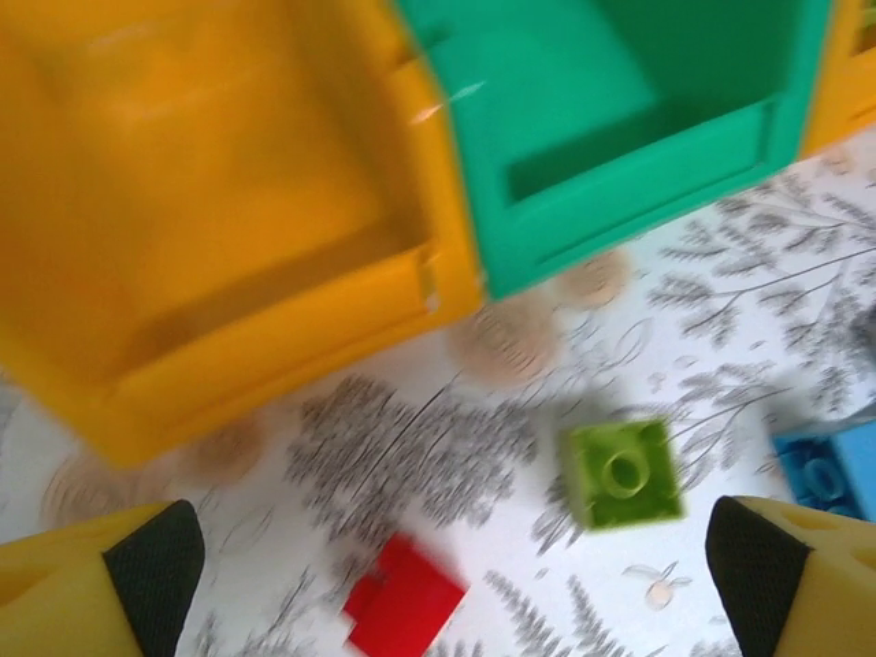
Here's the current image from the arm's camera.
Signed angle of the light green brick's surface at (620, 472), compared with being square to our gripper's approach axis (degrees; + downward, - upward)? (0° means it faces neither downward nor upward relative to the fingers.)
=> -42
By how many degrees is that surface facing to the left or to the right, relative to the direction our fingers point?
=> 4 degrees to the right
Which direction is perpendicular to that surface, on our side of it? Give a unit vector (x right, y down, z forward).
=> [0.03, -0.29, -0.96]
